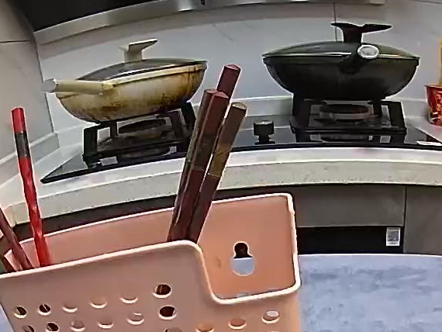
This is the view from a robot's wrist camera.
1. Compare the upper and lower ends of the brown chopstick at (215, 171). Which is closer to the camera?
Upper.
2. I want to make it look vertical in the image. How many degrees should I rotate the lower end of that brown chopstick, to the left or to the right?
Turn it right by 20 degrees.
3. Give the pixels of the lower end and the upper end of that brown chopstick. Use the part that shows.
(191, 240) and (240, 103)
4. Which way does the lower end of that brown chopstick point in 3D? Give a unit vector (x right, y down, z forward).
x=-0.30, y=0.88, z=0.37
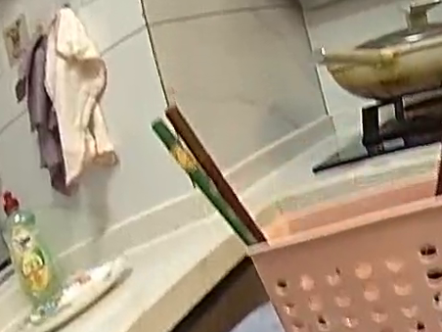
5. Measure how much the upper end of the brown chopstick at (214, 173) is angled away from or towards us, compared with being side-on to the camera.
Away by 2 degrees.
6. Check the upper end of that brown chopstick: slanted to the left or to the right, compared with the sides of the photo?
Left.
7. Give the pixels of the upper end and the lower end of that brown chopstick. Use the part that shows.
(167, 106) and (263, 241)
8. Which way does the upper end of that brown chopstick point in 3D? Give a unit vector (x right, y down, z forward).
x=-0.60, y=-0.80, z=0.04
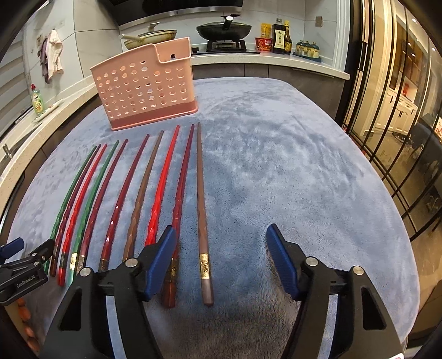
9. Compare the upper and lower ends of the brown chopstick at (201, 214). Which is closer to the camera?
Lower.
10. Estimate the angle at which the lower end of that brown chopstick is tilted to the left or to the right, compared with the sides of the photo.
Right by 3 degrees.
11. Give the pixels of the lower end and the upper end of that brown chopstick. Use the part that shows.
(208, 306) and (199, 122)
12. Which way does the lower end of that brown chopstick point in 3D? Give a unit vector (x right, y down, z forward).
x=0.11, y=0.71, z=-0.70
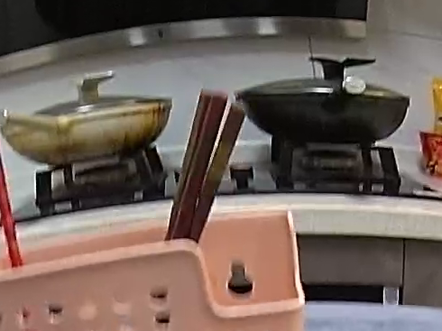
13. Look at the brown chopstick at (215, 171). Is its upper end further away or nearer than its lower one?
Nearer.
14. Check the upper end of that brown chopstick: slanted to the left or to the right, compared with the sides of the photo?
Right.
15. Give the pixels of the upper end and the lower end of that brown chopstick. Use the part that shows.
(239, 104) and (192, 240)
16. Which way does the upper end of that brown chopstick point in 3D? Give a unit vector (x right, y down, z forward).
x=0.32, y=-0.92, z=-0.24
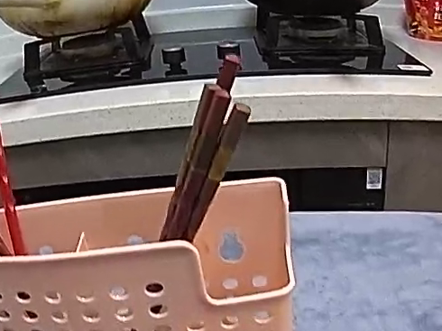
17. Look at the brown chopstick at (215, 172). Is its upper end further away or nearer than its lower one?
Nearer.
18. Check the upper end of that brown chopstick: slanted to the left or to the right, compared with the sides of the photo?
Right.
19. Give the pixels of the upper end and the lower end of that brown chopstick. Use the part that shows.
(244, 104) and (187, 240)
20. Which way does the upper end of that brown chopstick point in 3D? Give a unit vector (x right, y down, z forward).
x=0.34, y=-0.81, z=-0.47
